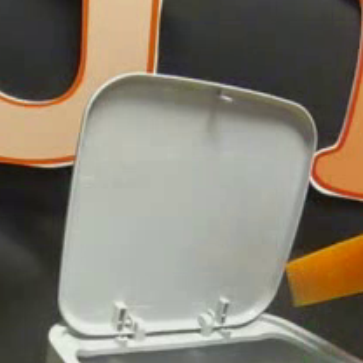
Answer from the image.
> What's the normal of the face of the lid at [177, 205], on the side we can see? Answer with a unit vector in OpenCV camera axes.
[0.54, 0.21, -0.81]
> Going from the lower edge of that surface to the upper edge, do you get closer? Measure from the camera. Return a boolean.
true
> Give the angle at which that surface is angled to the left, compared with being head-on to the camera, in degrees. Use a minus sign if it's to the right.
-34
